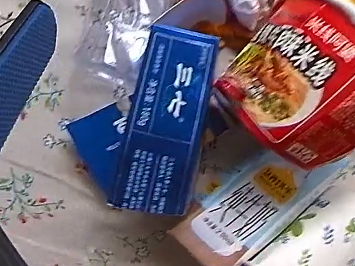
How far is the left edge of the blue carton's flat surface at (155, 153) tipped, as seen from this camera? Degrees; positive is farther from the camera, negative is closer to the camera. 4
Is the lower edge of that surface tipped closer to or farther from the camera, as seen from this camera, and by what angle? 11 degrees farther.
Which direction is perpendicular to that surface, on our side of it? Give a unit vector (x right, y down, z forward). (-0.02, 0.14, -0.99)
